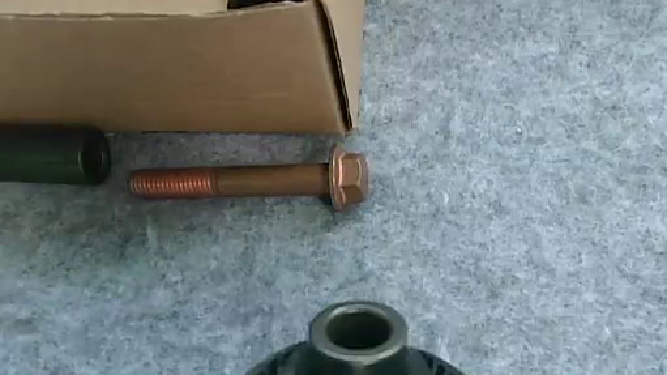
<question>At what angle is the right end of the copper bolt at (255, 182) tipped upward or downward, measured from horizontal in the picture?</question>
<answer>up by 2 degrees</answer>
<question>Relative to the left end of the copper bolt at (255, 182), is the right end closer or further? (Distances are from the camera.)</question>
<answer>closer</answer>
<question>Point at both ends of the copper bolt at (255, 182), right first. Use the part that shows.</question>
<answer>(368, 178) and (129, 185)</answer>
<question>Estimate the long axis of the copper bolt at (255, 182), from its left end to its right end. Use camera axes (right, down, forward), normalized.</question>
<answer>x=0.98, y=-0.04, z=-0.21</answer>
